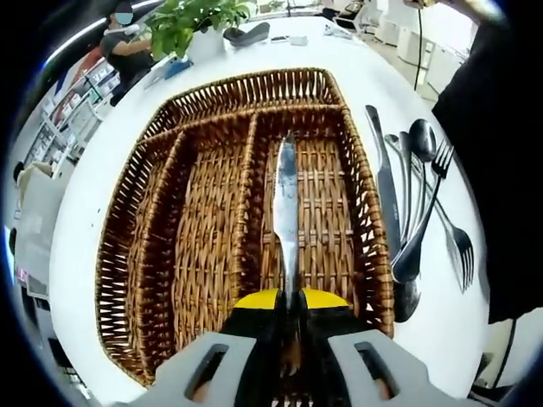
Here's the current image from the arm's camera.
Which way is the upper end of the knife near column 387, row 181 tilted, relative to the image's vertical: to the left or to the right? to the left
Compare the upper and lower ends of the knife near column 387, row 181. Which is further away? the upper end
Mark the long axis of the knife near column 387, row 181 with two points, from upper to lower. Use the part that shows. column 369, row 105 and column 391, row 259
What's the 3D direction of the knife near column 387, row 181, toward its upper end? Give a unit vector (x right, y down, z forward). x=0.19, y=-0.89, z=0.41
